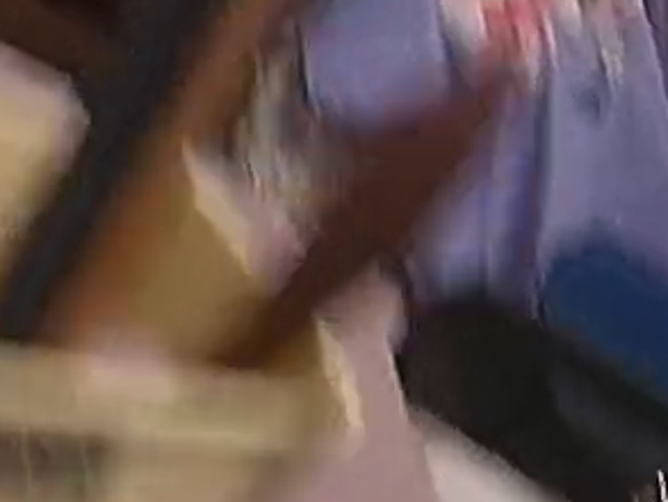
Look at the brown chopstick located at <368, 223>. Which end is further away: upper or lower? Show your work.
Ends: upper <500, 67>; lower <228, 375>
Axis, lower to upper (right, down, forward): x=0.67, y=-0.70, z=-0.26
Result: the lower end
